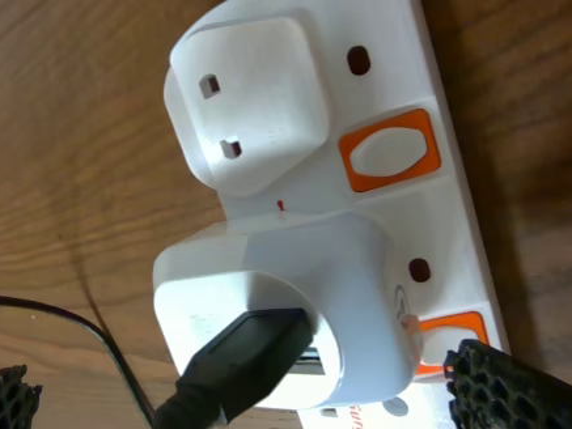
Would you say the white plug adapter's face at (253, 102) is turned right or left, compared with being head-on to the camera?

left

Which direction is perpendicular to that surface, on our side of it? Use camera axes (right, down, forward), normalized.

[-0.46, 0.29, -0.84]

